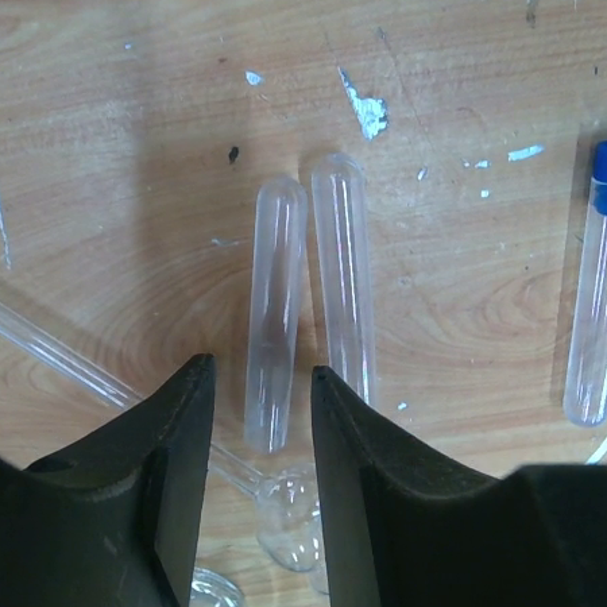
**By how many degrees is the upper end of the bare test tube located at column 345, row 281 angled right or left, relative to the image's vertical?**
left by 4 deg

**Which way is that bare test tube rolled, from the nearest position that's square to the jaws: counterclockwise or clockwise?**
counterclockwise

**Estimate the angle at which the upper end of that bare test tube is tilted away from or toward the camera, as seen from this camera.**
toward by 24 deg

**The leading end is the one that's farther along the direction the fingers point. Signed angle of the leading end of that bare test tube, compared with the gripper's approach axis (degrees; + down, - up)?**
-65

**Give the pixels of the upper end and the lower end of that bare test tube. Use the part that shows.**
column 335, row 153 and column 355, row 406

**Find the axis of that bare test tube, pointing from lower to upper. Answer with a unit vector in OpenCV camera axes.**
x=-0.10, y=-0.90, z=-0.41

